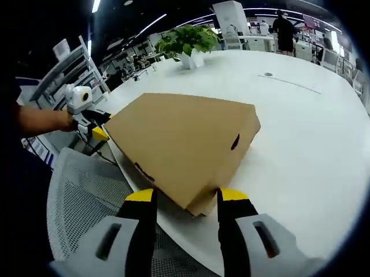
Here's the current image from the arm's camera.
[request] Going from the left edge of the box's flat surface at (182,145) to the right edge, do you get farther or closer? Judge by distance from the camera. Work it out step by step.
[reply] Normal (right, down, forward): x=-0.32, y=-0.64, z=-0.70
Result: closer
